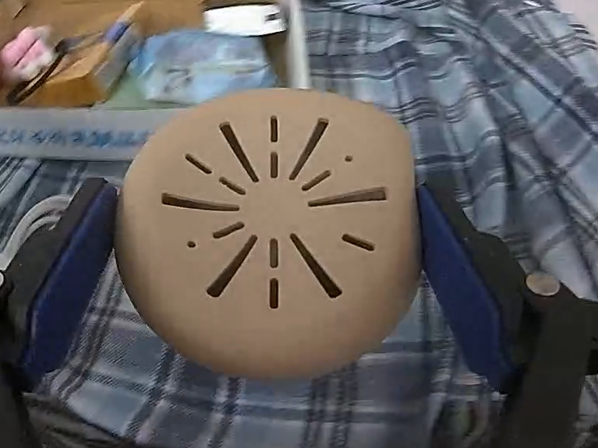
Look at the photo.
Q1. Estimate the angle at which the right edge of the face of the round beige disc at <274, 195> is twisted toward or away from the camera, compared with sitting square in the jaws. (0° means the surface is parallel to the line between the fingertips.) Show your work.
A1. Normal (right, down, forward): x=-0.02, y=-0.39, z=-0.92
Line between the fingertips: x=1.00, y=-0.01, z=0.08
Result: 6 deg toward

